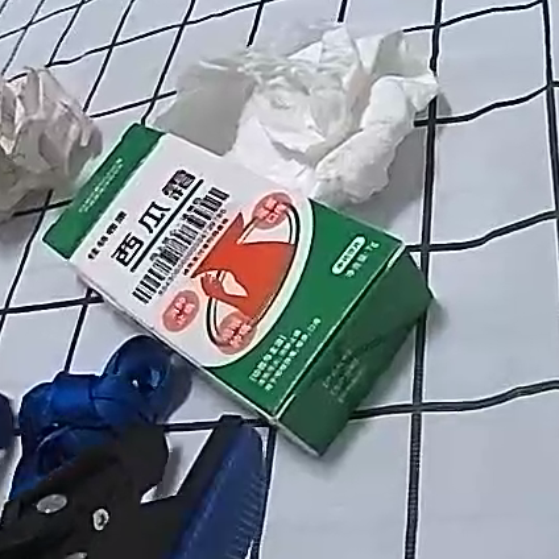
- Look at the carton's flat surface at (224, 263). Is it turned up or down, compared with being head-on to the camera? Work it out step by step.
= Normal (right, down, forward): x=-0.46, y=-0.50, z=-0.73
Result: up
